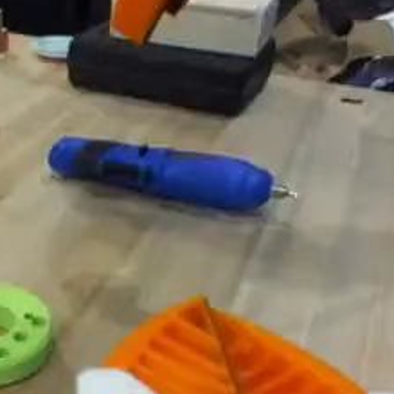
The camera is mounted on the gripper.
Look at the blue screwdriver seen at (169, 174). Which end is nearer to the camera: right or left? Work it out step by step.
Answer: Ends: right (295, 198); left (49, 151)
Axis, left to right (right, down, forward): x=0.96, y=0.21, z=-0.16
Result: The right end.
